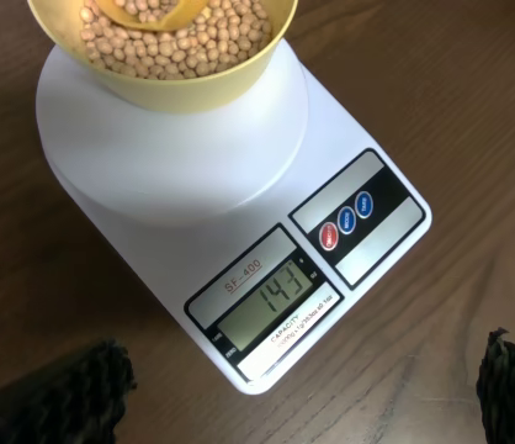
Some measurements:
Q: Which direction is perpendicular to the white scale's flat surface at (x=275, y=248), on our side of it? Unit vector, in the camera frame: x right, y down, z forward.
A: [0.11, -0.18, -0.98]
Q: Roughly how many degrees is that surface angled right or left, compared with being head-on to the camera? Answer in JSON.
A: {"direction": "right", "degrees": 9}
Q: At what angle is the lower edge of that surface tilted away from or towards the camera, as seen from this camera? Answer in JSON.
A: {"direction": "towards", "degrees": 7}
